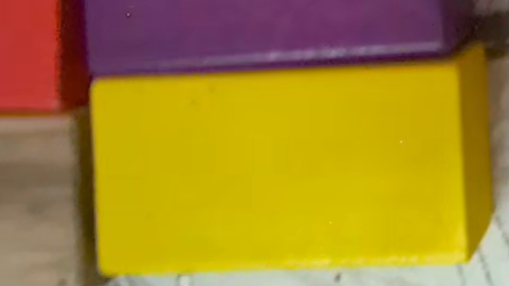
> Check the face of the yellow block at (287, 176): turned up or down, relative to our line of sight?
down
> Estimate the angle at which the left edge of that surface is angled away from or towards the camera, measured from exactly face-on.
away from the camera by 29 degrees
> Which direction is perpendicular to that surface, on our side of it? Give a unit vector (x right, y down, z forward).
(-0.49, 0.31, -0.82)
